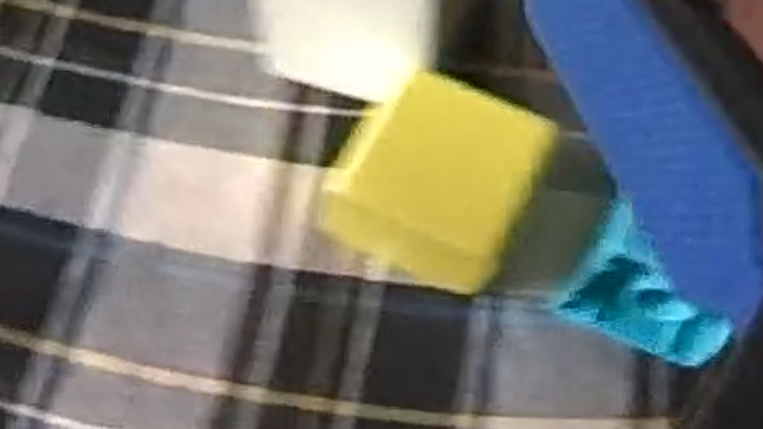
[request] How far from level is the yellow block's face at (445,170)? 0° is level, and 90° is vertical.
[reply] 7 degrees
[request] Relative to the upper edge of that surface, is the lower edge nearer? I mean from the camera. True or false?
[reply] True
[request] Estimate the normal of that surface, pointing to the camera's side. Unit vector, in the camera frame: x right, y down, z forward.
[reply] [0.08, -0.28, -0.96]
